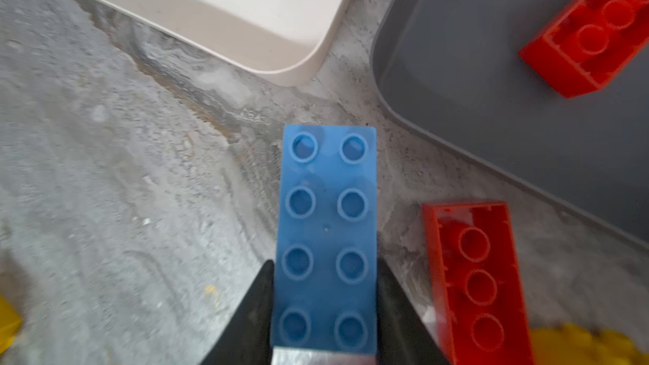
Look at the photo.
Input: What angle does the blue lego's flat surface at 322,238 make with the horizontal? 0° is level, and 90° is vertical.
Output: 3°
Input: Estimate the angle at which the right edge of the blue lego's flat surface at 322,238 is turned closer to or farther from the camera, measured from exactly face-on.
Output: Closer to the camera by 3°
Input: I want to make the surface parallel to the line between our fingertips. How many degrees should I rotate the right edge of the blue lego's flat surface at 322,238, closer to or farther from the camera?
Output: Turn it farther from the camera by 4°
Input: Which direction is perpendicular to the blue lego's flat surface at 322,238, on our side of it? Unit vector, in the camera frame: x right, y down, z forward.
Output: [-0.05, 0.02, -1.00]
